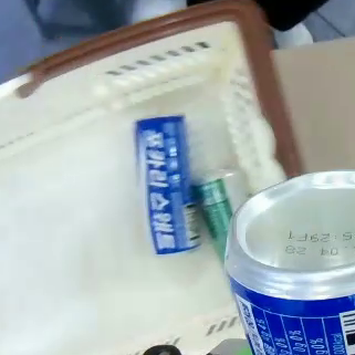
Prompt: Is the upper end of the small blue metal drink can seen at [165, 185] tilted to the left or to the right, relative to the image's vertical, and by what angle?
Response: 8 degrees left.

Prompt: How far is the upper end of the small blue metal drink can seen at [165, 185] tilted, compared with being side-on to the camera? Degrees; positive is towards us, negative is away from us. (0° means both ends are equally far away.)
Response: 2

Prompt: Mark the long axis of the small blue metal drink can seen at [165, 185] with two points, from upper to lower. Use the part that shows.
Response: [158, 117] and [176, 252]

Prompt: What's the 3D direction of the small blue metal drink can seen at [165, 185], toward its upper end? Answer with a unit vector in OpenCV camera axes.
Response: x=-0.13, y=-0.99, z=-0.01

